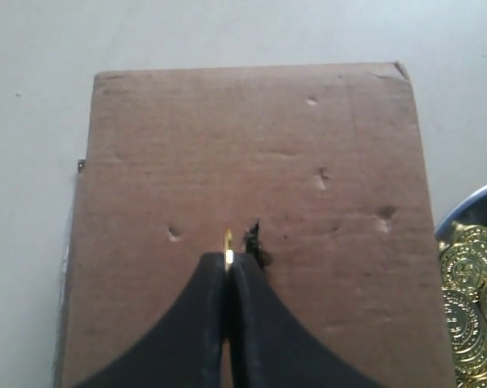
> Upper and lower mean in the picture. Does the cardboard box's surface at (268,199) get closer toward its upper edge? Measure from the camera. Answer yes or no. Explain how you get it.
Normal (right, down, forward): [-0.03, -0.25, -0.97]
Result: No
